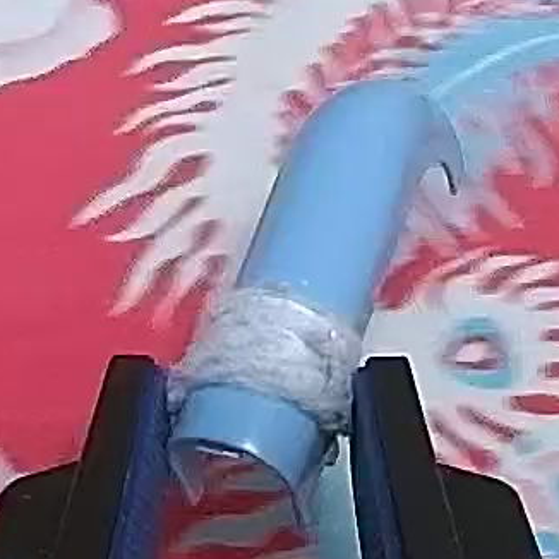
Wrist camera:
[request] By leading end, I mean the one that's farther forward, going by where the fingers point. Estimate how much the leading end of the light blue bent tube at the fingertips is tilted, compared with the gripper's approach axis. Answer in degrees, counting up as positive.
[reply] 33
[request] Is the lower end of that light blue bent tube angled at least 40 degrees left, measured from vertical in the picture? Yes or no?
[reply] No
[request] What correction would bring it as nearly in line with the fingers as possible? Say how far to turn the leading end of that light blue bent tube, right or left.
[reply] Turn it 24 degrees left
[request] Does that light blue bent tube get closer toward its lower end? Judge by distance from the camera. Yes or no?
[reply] Yes
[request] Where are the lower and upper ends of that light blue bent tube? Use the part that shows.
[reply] x=211, y=505 and x=392, y=74
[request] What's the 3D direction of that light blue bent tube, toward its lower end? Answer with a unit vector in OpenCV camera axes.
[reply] [-0.34, 0.79, -0.51]
